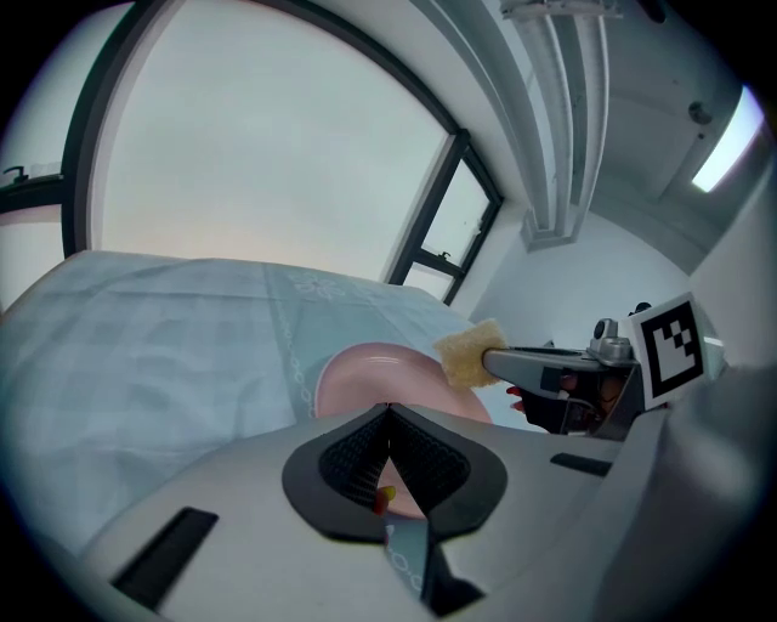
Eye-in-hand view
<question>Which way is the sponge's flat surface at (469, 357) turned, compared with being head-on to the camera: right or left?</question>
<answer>left</answer>
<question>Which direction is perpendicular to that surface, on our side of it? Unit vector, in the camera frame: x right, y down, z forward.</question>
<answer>x=-0.61, y=0.06, z=-0.79</answer>
